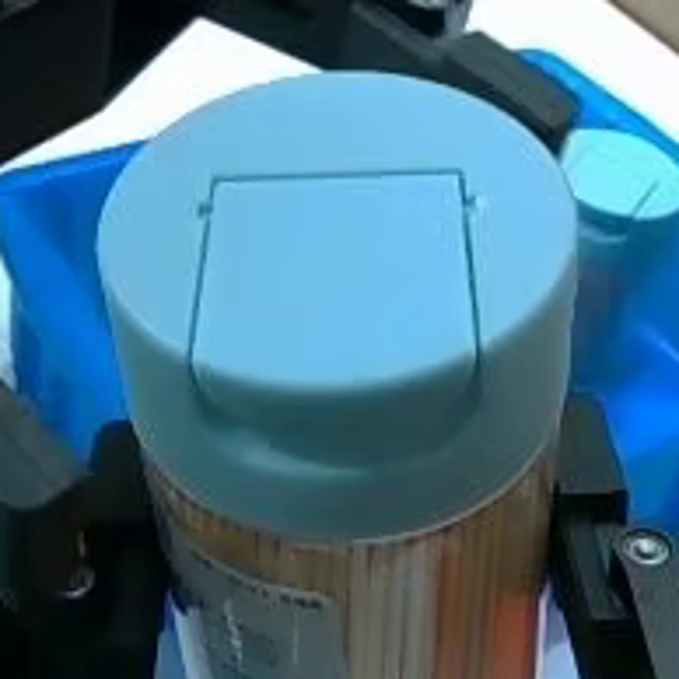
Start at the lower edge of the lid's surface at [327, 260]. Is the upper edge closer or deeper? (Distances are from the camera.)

Deeper.

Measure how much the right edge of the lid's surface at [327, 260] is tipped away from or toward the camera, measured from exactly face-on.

Toward the camera by 4°.

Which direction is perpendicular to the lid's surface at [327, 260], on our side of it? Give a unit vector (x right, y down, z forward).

x=-0.04, y=-0.65, z=-0.76

